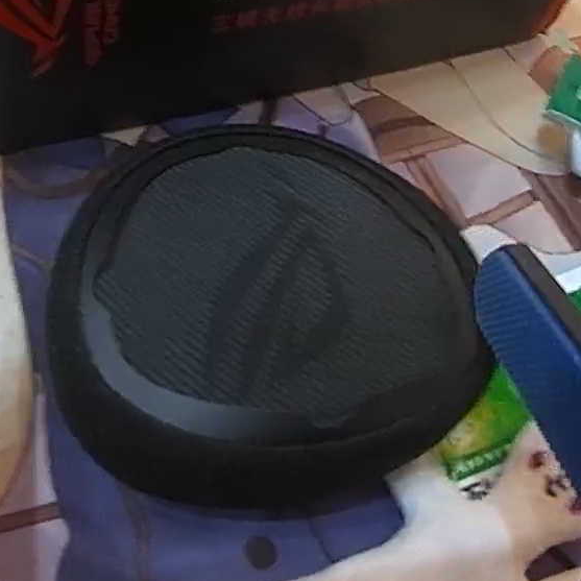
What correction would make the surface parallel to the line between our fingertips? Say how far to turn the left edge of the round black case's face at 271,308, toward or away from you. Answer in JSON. {"turn": "away", "degrees": 4}
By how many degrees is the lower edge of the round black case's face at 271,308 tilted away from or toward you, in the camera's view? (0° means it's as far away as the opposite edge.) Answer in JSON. {"direction": "toward", "degrees": 26}
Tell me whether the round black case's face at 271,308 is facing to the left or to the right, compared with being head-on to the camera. right
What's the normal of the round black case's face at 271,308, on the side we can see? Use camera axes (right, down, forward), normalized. [0.18, -0.46, -0.87]
